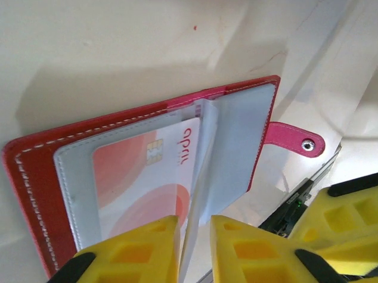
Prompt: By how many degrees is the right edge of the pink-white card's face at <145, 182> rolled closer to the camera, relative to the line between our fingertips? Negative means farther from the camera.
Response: -44

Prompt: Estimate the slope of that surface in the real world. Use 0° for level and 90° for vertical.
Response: 2°.

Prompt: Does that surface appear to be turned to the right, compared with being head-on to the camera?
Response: Yes.

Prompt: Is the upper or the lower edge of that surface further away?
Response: Lower.

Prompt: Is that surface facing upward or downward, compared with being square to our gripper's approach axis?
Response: Down.

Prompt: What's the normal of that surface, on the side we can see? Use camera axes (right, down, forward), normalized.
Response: [0.69, 0.39, -0.61]

